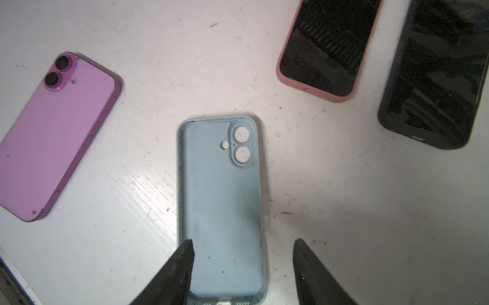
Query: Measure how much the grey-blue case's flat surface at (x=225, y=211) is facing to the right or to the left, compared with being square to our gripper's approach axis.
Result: 3° left
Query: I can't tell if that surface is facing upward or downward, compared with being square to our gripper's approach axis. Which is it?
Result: up
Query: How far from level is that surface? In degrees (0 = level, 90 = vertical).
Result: 0°
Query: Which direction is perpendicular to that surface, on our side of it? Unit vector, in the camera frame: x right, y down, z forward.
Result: x=-0.03, y=-0.10, z=-0.99
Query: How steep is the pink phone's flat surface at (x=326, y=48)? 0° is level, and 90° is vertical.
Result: 1°
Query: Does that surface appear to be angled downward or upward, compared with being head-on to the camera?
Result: up
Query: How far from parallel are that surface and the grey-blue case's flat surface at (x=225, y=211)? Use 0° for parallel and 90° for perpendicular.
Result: 1°
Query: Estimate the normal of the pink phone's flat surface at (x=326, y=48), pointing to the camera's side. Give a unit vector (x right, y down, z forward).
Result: x=-0.05, y=-0.10, z=-0.99
